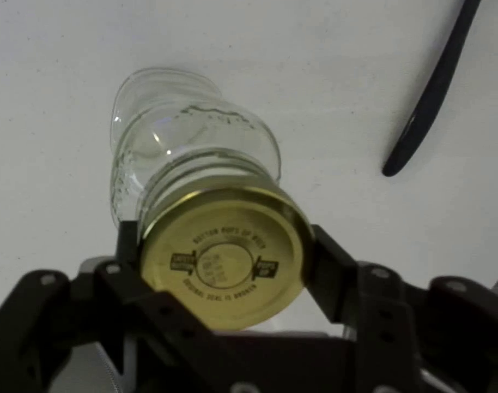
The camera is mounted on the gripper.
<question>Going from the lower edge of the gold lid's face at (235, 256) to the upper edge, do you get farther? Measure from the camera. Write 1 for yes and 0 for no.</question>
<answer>0</answer>
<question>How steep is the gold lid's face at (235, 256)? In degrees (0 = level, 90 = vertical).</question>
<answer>3°.</answer>
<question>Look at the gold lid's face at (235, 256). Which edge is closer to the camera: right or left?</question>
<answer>The left edge.</answer>
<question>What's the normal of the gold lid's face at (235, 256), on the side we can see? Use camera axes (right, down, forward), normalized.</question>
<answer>x=0.24, y=0.40, z=-0.88</answer>
